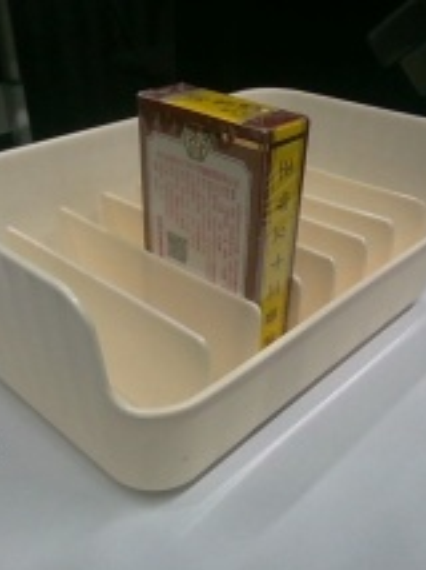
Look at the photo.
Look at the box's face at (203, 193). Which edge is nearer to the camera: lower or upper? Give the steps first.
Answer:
Normal (right, down, forward): x=-0.68, y=0.35, z=-0.65
Result: upper
